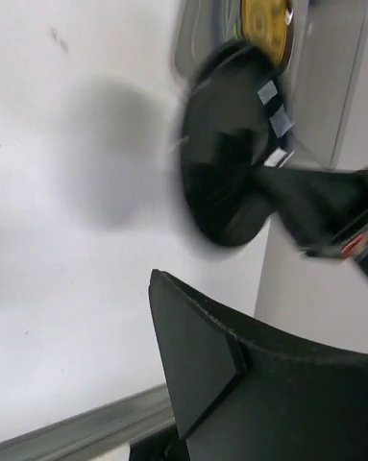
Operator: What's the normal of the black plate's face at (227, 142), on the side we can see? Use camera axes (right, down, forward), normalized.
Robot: (0.70, 0.18, -0.69)
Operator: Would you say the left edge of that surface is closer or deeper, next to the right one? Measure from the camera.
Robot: closer
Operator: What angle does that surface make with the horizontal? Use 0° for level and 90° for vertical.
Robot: 13 degrees
